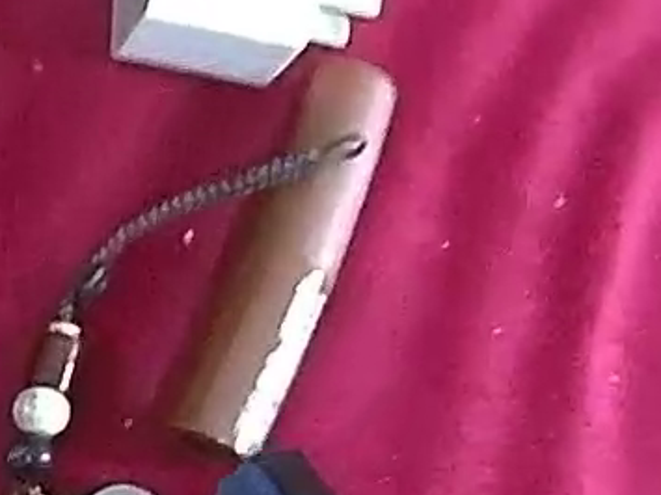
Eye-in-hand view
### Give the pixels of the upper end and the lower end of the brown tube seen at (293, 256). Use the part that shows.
(368, 59) and (207, 448)

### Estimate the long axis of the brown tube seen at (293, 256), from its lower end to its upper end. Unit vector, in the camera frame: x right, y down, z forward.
(0.34, -0.85, 0.40)

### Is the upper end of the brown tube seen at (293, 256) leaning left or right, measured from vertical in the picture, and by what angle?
Right by 22°.

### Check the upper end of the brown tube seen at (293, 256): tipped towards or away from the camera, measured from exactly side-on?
Away from the camera.

